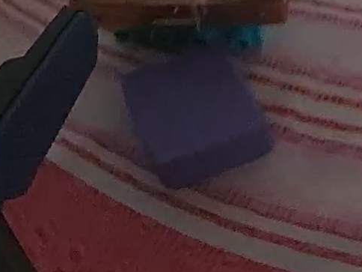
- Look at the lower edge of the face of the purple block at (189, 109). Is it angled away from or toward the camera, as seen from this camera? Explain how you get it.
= Normal (right, down, forward): [-0.27, -0.39, -0.88]
Result: Toward.
